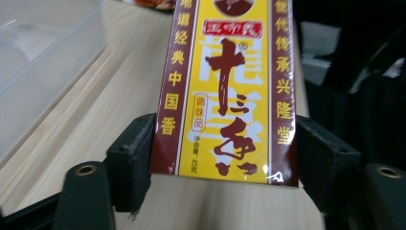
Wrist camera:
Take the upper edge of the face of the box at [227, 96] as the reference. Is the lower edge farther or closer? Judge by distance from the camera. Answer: Closer
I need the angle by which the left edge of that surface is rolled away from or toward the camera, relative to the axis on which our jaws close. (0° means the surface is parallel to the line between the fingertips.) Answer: 3 degrees away
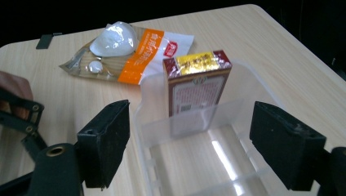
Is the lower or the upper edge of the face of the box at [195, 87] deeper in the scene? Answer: Lower
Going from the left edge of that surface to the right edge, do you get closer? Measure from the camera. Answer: No
